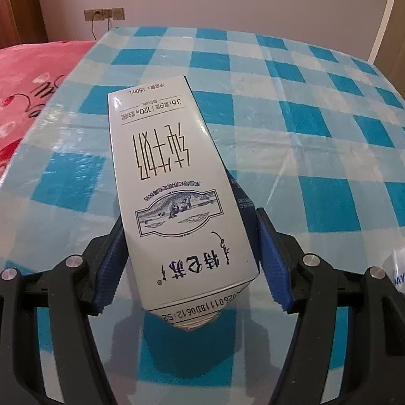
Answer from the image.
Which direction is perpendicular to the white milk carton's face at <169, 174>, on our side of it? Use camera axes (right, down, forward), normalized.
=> (0.01, -0.33, -0.94)
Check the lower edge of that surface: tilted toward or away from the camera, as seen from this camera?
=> toward
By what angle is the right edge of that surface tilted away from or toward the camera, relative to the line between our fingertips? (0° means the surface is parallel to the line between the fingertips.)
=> toward by 2°
